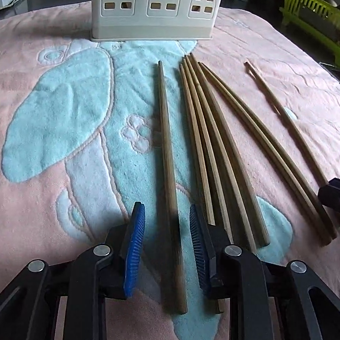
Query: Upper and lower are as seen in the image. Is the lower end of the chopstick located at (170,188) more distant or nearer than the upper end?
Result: nearer
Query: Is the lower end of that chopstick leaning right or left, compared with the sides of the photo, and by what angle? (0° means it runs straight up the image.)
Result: right by 5°
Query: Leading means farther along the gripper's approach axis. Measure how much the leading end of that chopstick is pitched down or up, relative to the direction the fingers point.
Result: up by 39°
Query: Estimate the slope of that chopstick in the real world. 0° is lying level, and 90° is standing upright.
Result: 1°
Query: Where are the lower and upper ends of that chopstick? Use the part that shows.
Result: (181,313) and (159,61)
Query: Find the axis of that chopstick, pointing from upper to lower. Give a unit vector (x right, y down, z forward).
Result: [0.08, 0.85, -0.52]
